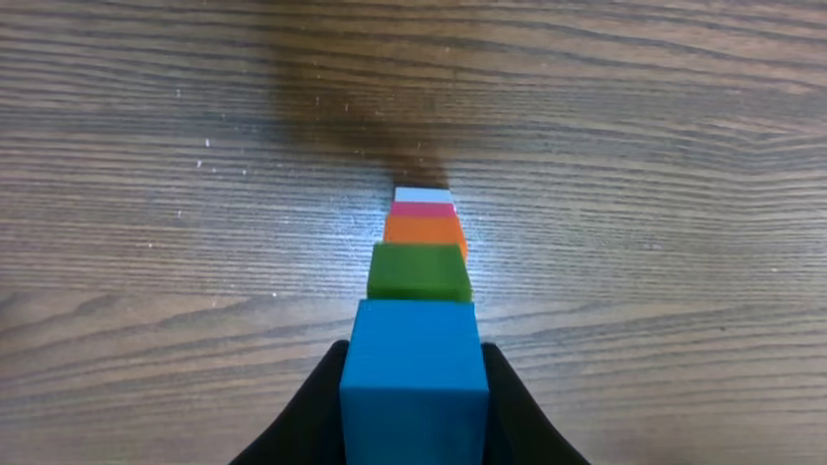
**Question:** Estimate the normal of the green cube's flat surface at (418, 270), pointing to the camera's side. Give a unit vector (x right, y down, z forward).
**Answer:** x=-0.02, y=-0.89, z=-0.46

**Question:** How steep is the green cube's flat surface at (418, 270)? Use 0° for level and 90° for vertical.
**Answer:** 83°

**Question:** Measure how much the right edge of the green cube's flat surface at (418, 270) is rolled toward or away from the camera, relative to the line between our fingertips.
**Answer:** toward the camera by 2°

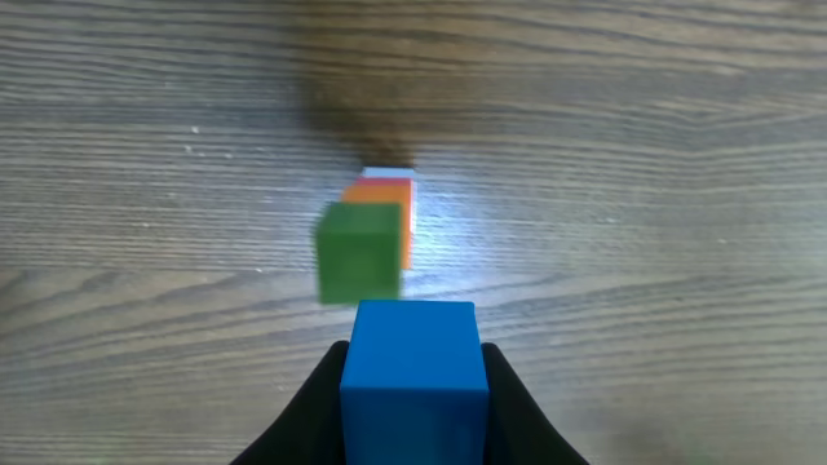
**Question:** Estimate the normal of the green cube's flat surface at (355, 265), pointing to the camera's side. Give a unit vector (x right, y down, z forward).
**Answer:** x=-0.02, y=0.37, z=-0.93

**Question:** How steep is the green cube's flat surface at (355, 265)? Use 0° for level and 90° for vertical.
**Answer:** 3°

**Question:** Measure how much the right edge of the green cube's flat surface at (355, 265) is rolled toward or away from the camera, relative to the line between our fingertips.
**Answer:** 0°

